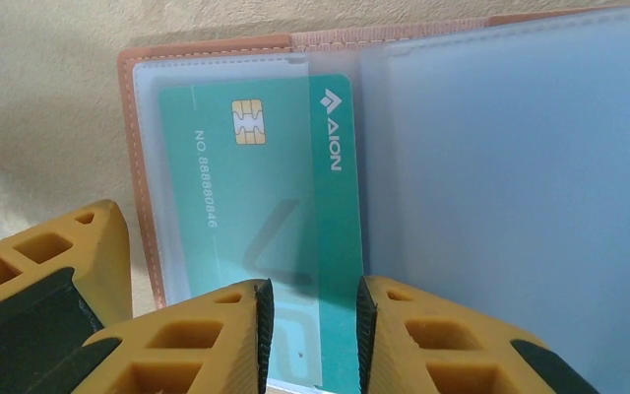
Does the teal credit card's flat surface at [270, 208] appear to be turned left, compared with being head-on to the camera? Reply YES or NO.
YES

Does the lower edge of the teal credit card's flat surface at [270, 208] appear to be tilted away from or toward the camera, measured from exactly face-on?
away

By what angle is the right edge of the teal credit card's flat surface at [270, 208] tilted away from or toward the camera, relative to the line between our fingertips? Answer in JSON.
{"direction": "toward", "degrees": 22}

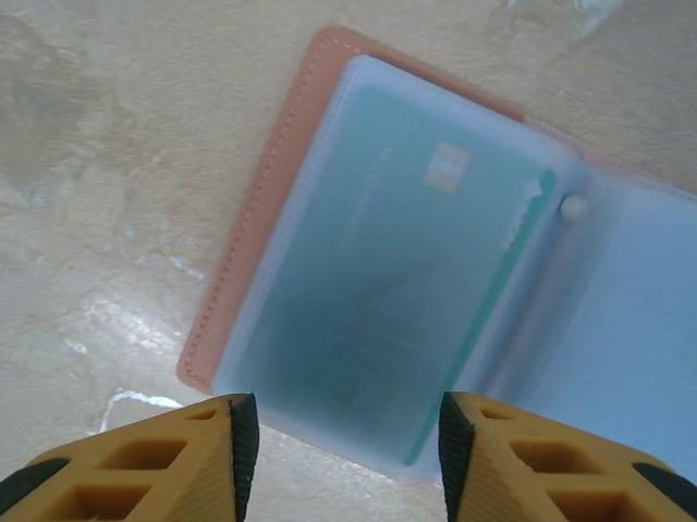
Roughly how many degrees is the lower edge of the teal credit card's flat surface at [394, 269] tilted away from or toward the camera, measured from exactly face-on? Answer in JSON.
{"direction": "away", "degrees": 8}

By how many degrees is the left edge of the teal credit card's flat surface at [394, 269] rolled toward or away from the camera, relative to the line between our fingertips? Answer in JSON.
{"direction": "away", "degrees": 2}

